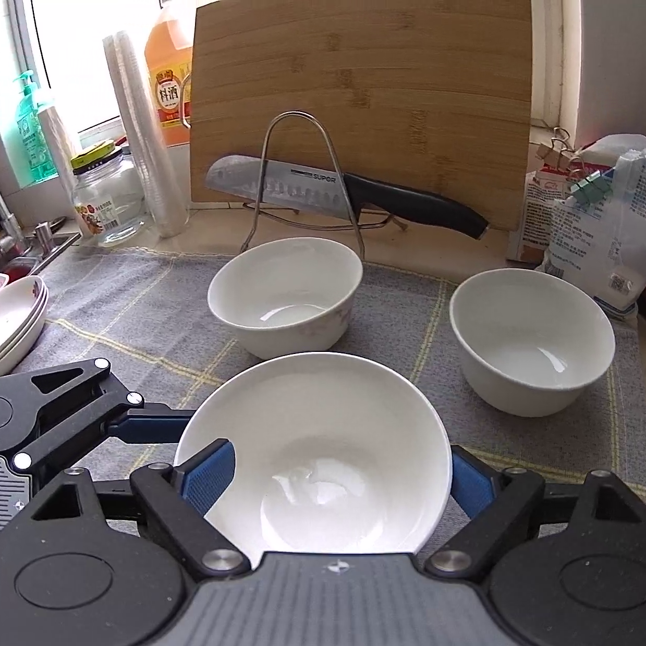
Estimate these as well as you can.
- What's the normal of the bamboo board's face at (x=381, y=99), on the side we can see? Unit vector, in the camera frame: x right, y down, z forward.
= [-0.41, 0.36, -0.84]
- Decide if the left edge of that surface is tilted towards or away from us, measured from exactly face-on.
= away
